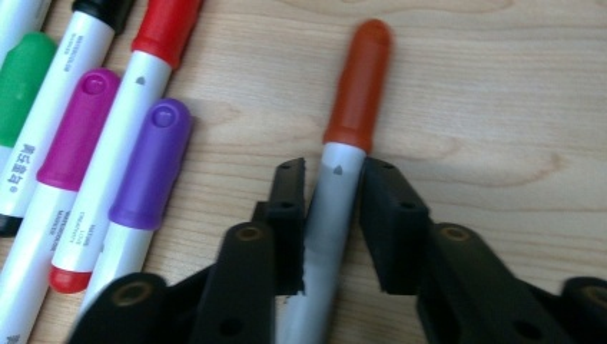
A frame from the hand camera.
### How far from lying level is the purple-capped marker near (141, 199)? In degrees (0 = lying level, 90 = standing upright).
0°

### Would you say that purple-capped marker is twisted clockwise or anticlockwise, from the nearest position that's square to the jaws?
clockwise

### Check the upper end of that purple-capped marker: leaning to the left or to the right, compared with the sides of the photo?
right

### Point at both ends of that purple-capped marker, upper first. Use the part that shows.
(179, 101) and (98, 312)

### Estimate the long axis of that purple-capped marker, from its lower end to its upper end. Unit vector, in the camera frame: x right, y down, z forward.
x=0.32, y=-0.94, z=0.09

